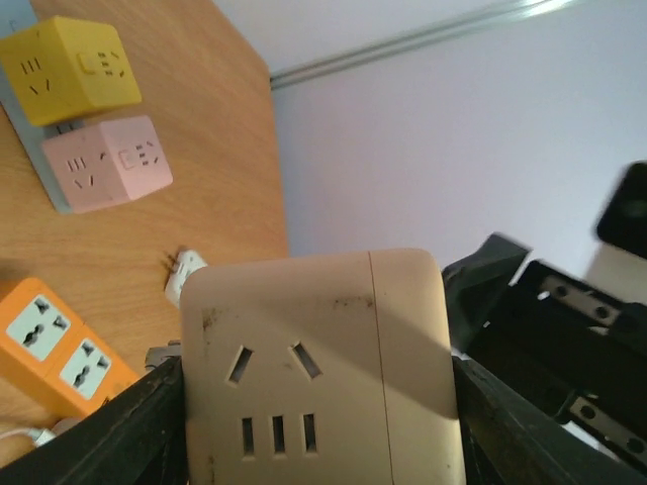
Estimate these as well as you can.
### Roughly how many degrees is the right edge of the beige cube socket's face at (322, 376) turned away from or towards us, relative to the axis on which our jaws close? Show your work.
Normal (right, down, forward): [-0.03, -0.17, -0.99]
Line between the fingertips: [1.00, 0.01, -0.01]
Result: towards by 1 degree

